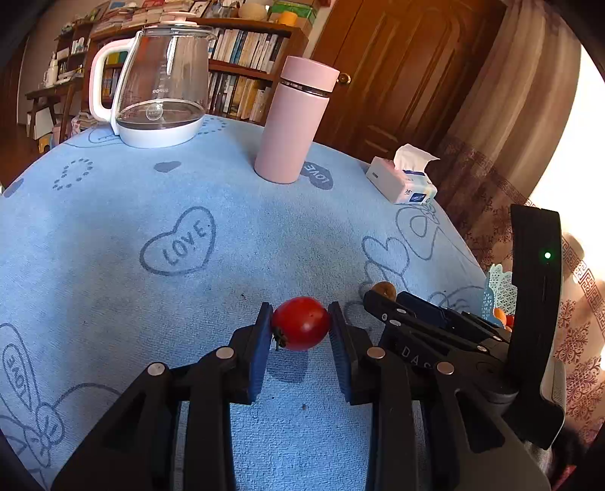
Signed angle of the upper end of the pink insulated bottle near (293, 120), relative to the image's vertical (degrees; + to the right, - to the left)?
19
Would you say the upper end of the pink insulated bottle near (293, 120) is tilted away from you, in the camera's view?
Nope.
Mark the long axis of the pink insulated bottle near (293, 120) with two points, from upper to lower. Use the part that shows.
(315, 61) and (274, 182)
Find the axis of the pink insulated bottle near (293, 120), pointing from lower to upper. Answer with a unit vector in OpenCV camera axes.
(0.31, -0.66, -0.68)
